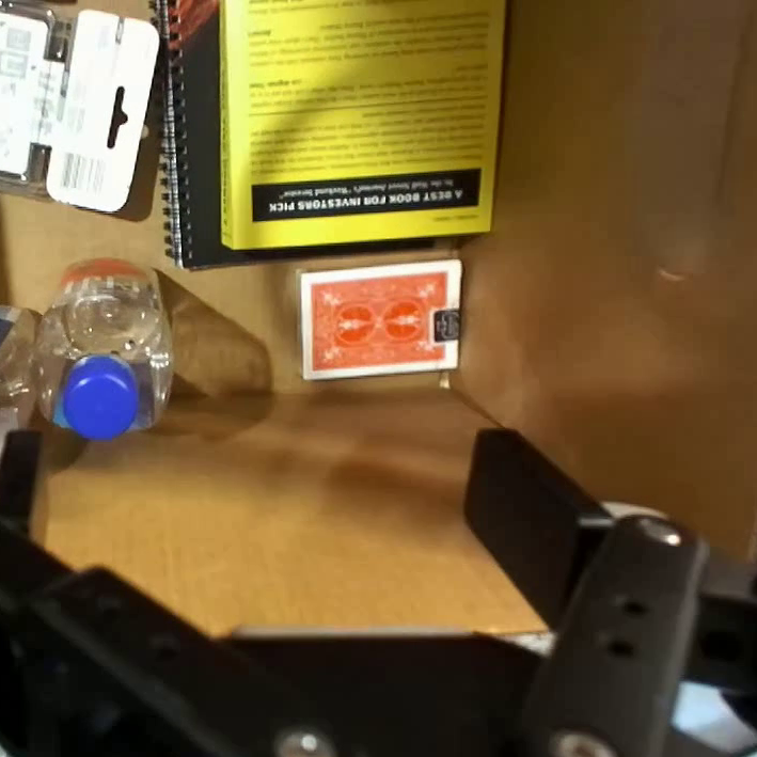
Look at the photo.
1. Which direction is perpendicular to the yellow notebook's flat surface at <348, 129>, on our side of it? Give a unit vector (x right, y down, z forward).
x=0.27, y=0.29, z=-0.92
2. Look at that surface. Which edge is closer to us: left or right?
the left edge
